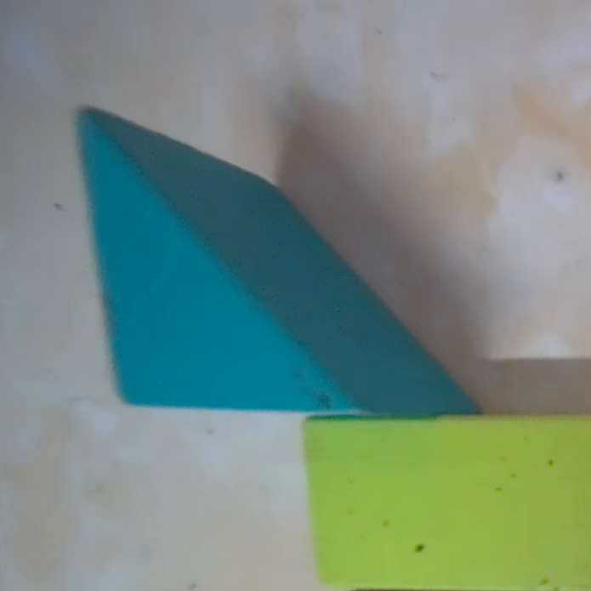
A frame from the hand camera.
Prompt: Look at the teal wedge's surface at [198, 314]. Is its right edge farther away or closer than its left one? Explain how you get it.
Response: Normal (right, down, forward): (-0.70, -0.10, -0.70)
Result: closer

